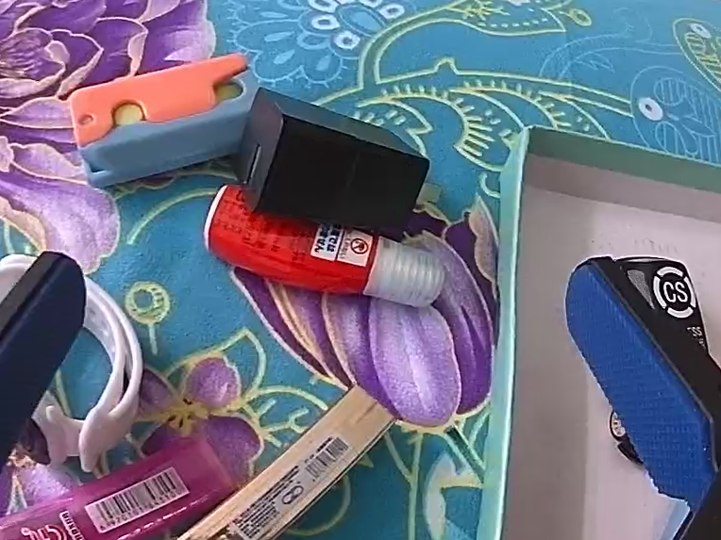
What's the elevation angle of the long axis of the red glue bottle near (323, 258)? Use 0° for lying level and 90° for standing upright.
3 degrees
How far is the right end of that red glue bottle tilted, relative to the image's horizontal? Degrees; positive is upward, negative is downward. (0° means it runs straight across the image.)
-13
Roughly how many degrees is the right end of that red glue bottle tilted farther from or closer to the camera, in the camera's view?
5 degrees farther
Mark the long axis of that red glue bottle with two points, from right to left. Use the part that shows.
(445, 284) and (203, 227)
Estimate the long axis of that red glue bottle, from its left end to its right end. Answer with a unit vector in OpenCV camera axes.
x=0.96, y=0.22, z=0.15
